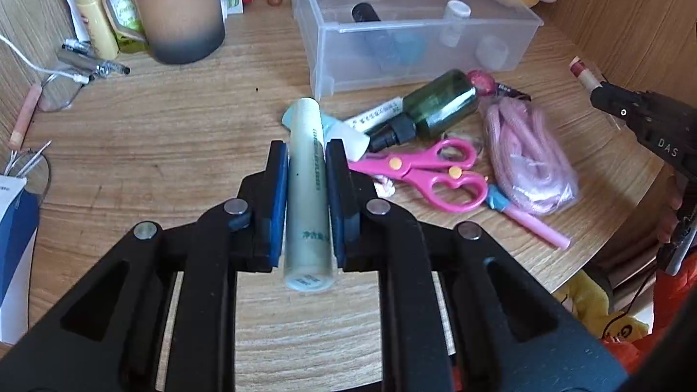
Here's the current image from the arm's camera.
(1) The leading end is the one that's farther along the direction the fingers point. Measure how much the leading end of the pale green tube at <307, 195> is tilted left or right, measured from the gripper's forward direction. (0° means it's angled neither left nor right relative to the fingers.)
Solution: 0 degrees
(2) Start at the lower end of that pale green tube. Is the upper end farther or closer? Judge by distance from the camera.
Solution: farther
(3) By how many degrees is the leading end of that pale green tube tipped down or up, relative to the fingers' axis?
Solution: 14 degrees up
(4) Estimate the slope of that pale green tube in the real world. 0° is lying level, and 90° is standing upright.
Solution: 13 degrees
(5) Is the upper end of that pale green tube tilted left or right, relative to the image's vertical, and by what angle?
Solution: 1 degree left
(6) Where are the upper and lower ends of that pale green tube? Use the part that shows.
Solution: <305, 97> and <309, 292>
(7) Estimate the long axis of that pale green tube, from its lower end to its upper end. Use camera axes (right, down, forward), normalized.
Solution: [-0.12, -0.79, 0.60]
